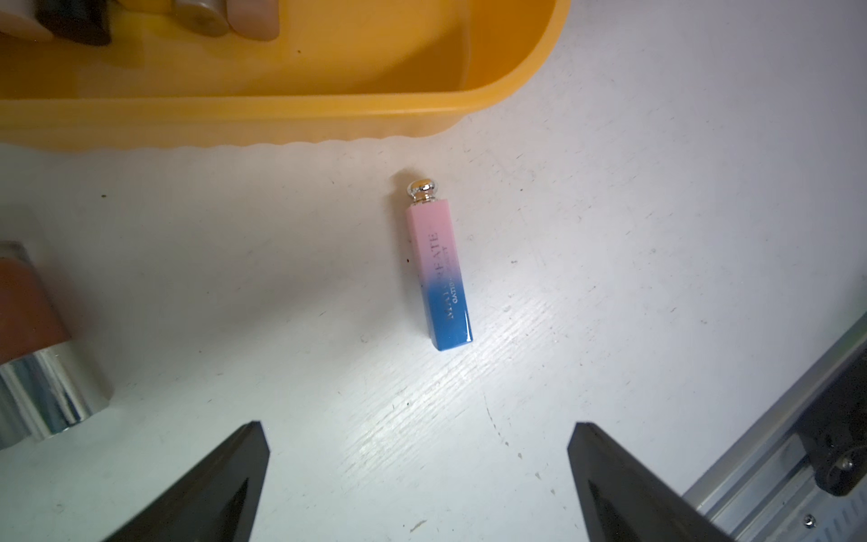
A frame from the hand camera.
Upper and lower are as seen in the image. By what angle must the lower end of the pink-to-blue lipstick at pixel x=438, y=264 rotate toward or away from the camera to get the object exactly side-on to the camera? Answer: Turn it toward the camera by 6°.
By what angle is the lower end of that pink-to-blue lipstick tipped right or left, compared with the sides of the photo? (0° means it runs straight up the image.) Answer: Right by 12°.
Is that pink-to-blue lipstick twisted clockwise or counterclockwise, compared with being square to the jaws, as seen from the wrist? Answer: Counterclockwise.
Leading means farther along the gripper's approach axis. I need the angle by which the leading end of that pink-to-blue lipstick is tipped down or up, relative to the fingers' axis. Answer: Up by 69°.
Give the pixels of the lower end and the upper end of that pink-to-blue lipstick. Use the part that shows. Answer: x=455, y=348 and x=421, y=179
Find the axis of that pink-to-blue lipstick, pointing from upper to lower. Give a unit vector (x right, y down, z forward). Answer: x=0.21, y=0.97, z=0.11
